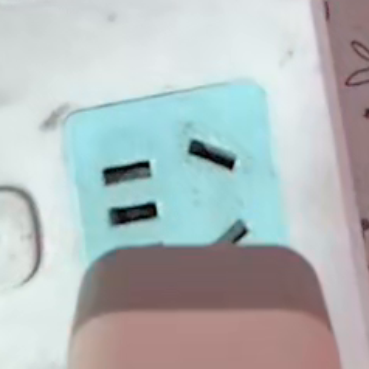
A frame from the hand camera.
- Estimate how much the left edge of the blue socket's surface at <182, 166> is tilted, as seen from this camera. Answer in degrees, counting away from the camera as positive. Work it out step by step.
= Normal (right, down, forward): x=-0.07, y=0.08, z=-0.99
Result: 4
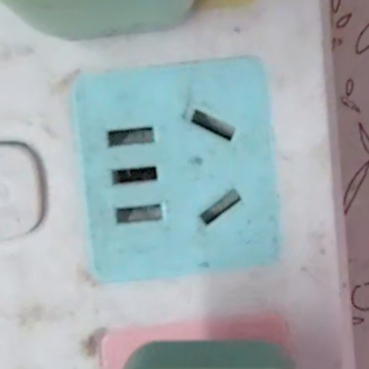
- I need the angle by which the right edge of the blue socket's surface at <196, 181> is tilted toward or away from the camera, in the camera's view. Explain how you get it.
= Normal (right, down, forward): x=-0.01, y=0.12, z=-0.99
Result: 0 degrees.
